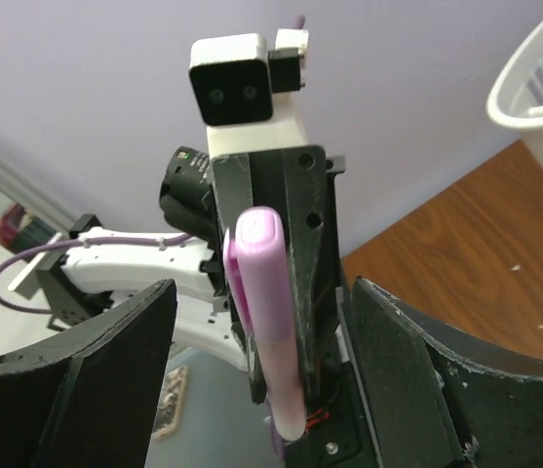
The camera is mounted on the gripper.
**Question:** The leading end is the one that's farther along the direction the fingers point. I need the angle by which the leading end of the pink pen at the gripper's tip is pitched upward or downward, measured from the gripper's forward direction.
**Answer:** Up by 75°

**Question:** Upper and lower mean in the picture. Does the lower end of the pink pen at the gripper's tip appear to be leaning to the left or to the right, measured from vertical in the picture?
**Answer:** Right

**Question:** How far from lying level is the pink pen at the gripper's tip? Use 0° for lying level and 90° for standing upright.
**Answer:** 57°

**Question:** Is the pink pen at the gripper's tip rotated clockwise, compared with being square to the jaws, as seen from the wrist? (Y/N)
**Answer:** N

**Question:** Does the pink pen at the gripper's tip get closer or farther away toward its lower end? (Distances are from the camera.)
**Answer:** Farther away

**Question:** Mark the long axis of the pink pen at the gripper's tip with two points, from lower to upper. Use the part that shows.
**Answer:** [294, 440] and [247, 208]

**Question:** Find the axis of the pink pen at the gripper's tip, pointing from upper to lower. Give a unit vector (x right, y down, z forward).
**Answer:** x=0.14, y=0.82, z=0.56

